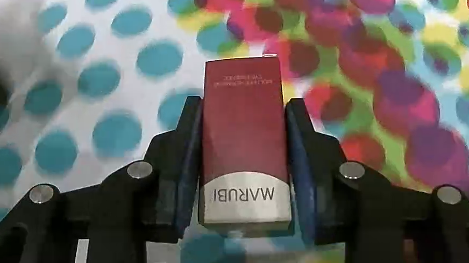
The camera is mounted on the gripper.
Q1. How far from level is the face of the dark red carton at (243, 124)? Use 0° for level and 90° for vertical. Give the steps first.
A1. Normal (right, down, forward): (0.00, -0.47, -0.88)
Up: (-0.07, -0.39, -0.92)
Result: 6°

